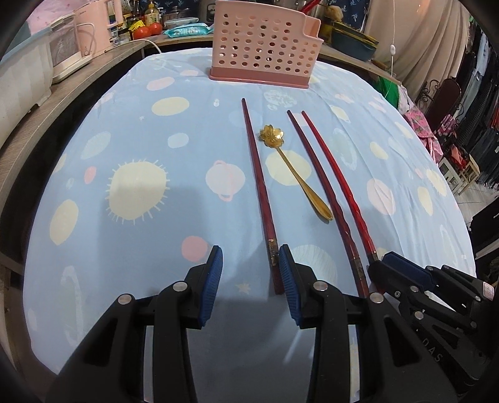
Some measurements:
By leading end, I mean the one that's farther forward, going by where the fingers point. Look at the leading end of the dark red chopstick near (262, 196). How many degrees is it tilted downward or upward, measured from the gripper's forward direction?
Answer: 44° up
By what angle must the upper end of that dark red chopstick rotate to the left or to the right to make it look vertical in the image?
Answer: turn it 11° right
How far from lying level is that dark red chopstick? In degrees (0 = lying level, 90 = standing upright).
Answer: 0°
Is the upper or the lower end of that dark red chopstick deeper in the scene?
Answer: upper
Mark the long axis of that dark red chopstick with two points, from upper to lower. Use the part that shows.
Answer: (243, 98) and (280, 294)
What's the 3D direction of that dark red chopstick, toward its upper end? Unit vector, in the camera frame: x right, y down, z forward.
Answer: [-0.12, -0.86, 0.50]
